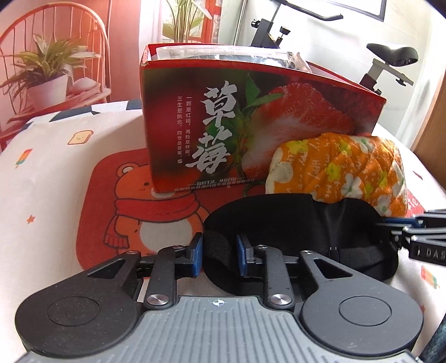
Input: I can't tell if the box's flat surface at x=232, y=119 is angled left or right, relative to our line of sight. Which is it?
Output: Right.
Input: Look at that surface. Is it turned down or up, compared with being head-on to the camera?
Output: Down.
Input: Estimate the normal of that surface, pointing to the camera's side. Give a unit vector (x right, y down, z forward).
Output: [0.29, 0.65, -0.70]
